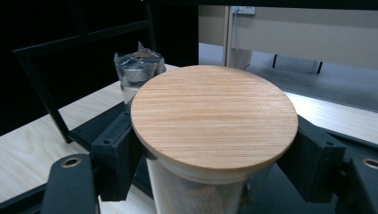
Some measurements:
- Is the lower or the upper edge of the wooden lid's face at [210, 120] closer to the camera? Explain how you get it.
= Normal (right, down, forward): (0.02, -0.76, -0.65)
Result: lower
